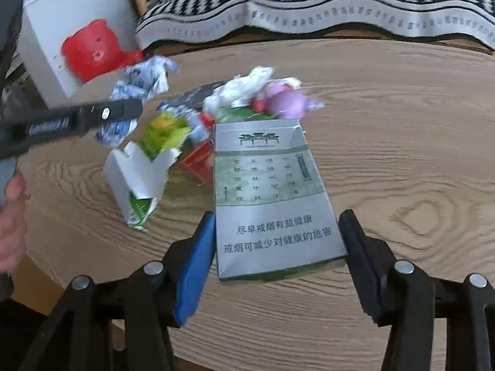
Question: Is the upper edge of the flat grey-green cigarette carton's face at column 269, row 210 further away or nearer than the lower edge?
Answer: Further away.

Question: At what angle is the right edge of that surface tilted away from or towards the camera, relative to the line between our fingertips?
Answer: 4° towards.

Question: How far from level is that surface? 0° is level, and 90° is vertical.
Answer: 6°.

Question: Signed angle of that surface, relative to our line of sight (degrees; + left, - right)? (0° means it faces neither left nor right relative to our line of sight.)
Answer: 6

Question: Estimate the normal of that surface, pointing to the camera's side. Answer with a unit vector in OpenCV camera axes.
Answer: [-0.16, -0.56, -0.81]

